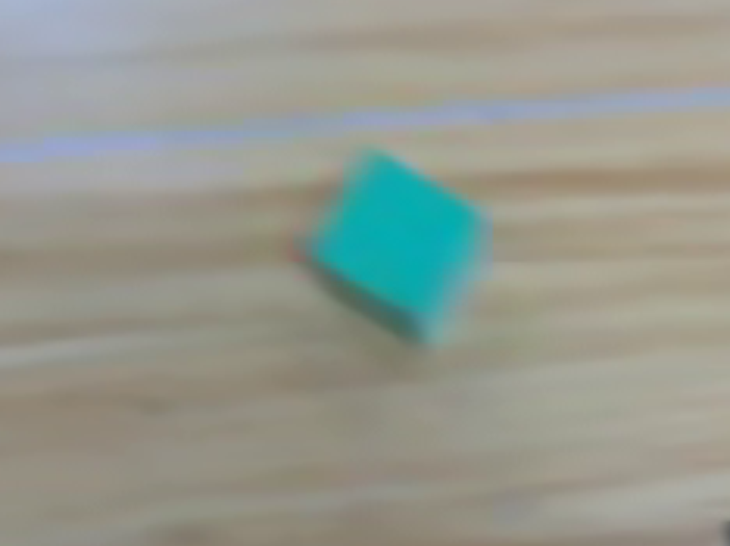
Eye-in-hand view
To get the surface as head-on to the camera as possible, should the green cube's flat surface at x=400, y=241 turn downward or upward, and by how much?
Turn it down by 19°.
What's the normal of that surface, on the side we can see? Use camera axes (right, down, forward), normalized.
(-0.06, -0.29, -0.95)
